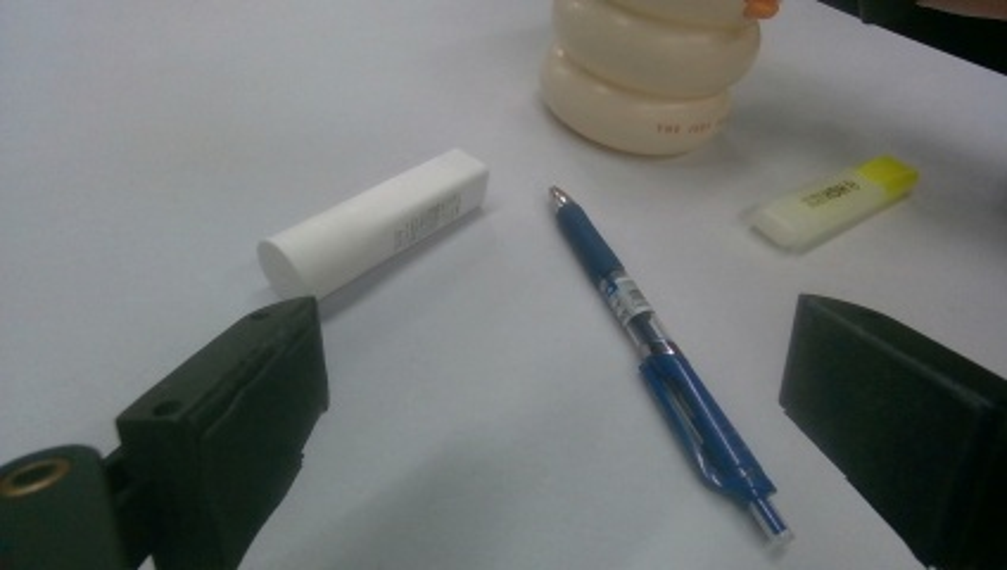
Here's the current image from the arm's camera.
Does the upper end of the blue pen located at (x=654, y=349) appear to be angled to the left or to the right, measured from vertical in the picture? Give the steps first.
Ends: upper (x=552, y=186); lower (x=776, y=544)
Result: Left.

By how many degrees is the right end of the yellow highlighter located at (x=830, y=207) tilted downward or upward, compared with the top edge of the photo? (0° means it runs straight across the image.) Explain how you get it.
Ends: right (x=915, y=167); left (x=757, y=241)
Result: Up by 25 deg.

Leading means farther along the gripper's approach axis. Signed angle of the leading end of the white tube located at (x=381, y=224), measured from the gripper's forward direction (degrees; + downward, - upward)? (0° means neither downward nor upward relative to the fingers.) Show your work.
Ends: right (x=486, y=166); left (x=270, y=285)
Axis, left to right (right, down, forward): [0.60, -0.49, 0.64]
Fingers: [0.00, -0.30, 0.95]
Result: -20

